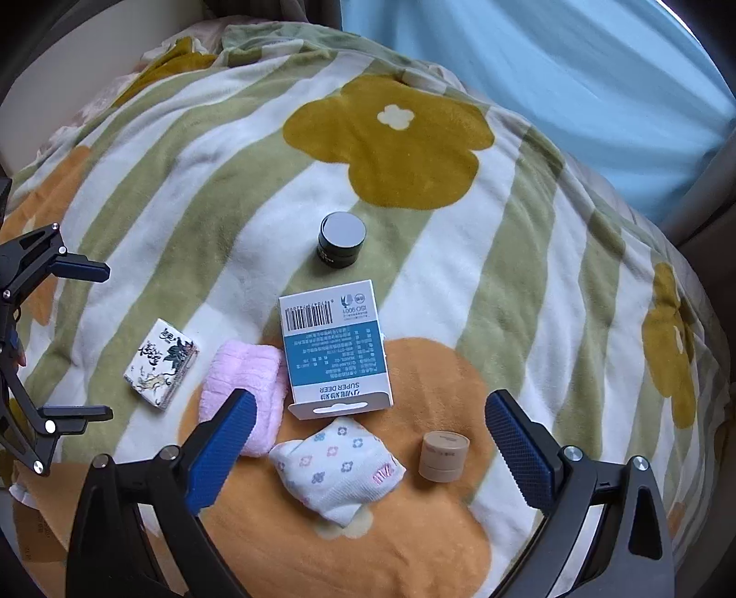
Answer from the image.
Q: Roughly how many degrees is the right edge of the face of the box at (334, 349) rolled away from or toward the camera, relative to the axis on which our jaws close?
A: 3° toward.
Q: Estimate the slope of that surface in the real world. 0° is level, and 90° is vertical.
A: 16°.
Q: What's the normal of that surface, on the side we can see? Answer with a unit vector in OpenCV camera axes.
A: [-0.06, -0.19, -0.98]
